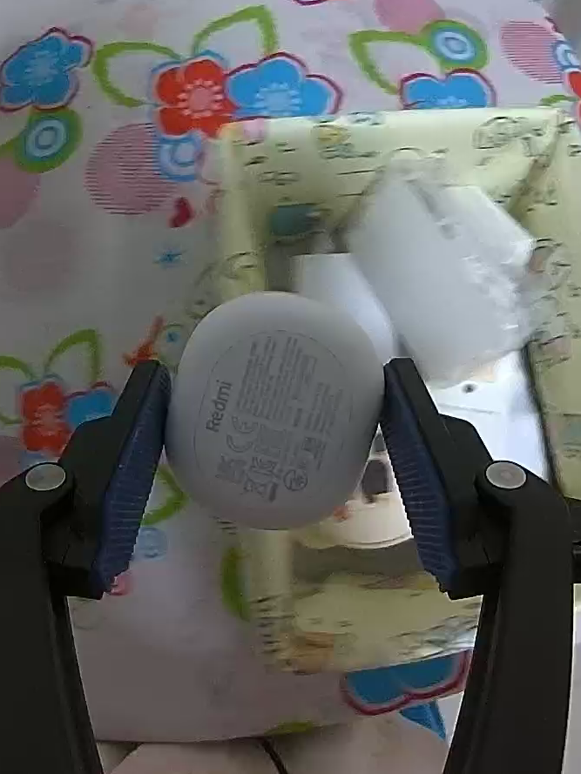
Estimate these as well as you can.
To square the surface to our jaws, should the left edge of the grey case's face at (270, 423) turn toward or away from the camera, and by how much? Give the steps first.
Normal (right, down, forward): (0.05, 0.09, -0.99)
Line between the fingertips: (1.00, 0.00, 0.03)
Result: Turn it 1° away from the camera.
